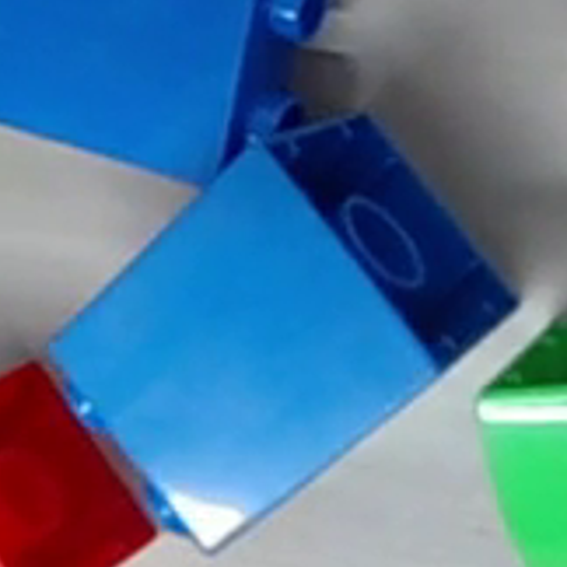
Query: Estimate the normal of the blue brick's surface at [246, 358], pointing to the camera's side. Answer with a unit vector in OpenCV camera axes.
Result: [-0.42, 0.20, -0.88]
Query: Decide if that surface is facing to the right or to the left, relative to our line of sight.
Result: Left.
